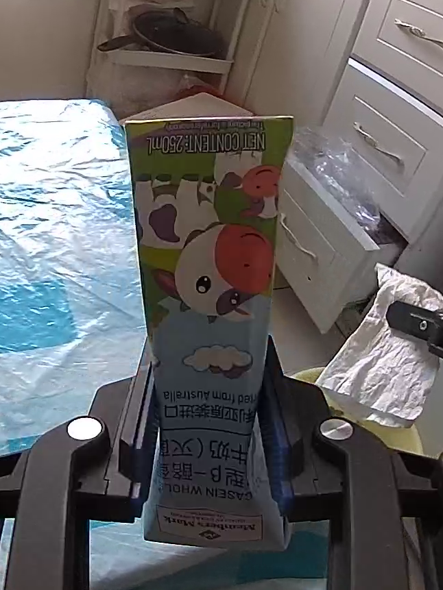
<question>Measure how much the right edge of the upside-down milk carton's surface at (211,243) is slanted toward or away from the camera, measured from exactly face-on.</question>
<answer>Toward the camera by 3 degrees</answer>
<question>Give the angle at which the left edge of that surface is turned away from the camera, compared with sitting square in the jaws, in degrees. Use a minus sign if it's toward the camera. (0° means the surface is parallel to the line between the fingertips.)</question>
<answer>5</answer>
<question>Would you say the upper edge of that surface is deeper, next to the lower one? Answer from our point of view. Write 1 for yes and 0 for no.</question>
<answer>0</answer>
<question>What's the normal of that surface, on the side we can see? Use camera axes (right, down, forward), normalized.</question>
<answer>(-0.03, 0.35, -0.94)</answer>
